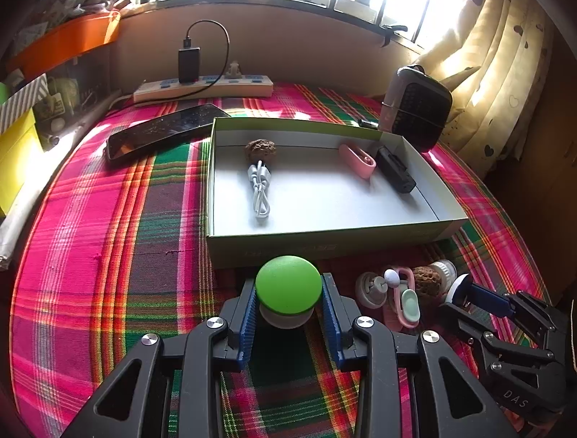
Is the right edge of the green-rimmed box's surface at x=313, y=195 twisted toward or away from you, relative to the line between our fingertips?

Away.

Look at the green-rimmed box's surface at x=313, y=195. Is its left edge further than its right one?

No.

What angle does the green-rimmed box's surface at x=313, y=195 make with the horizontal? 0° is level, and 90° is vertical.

1°.

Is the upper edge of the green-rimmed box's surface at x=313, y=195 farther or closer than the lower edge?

Farther.

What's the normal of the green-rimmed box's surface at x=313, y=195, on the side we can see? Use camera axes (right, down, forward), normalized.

(0.18, -0.62, -0.76)

